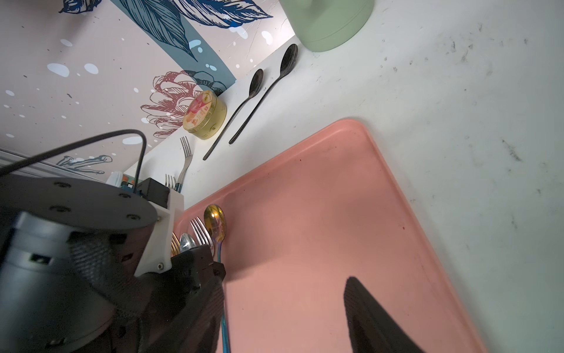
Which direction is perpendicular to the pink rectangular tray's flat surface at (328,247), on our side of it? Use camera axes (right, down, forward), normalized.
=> x=-0.52, y=-0.38, z=-0.77
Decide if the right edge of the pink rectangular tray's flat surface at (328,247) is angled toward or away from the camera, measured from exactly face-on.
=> Toward.
